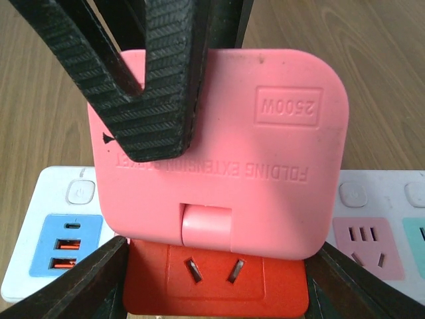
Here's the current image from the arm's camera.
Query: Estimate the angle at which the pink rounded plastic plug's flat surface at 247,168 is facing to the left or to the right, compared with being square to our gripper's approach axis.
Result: 9 deg left
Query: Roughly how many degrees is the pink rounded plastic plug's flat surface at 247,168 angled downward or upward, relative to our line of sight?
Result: 18 deg down
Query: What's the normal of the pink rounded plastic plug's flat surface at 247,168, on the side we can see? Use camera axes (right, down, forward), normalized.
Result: [-0.17, 0.28, -0.95]
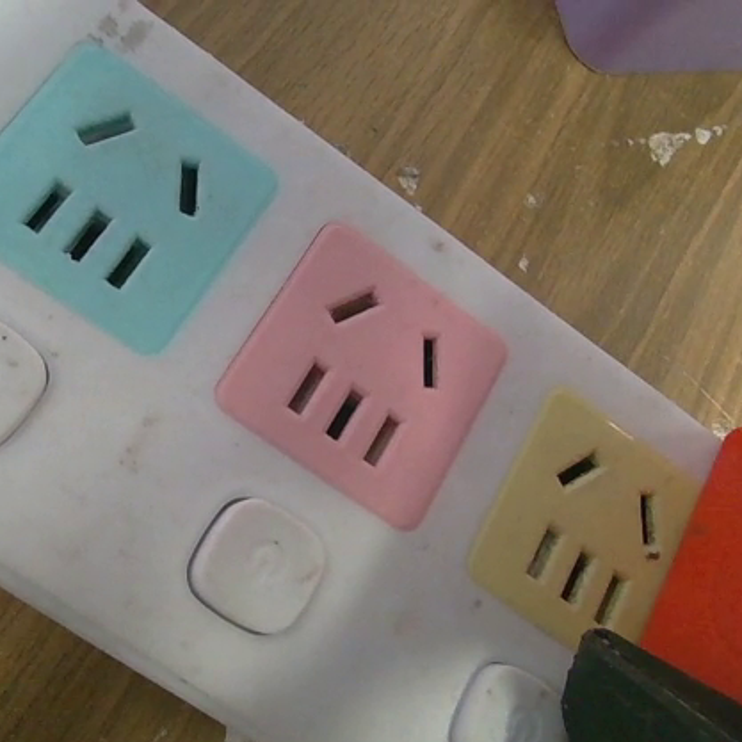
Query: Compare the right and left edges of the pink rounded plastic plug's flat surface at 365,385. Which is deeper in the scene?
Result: right
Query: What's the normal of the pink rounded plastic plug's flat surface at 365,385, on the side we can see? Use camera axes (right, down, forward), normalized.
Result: [0.41, -0.26, -0.87]
